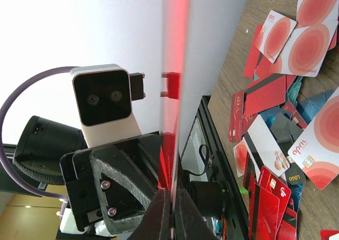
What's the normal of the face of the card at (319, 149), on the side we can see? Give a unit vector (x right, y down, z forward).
[-0.95, -0.20, -0.26]
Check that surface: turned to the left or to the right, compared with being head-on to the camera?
left
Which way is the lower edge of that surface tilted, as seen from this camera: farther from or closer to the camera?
closer
